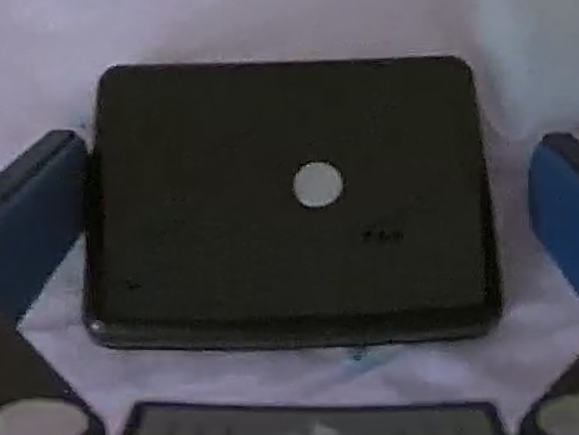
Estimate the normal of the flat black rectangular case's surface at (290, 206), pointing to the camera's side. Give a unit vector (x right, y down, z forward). [0.00, -0.27, -0.96]
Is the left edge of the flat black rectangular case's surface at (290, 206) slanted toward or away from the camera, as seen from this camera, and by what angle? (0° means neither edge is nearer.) 0°
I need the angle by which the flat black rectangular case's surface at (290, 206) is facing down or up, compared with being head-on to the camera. 16° up
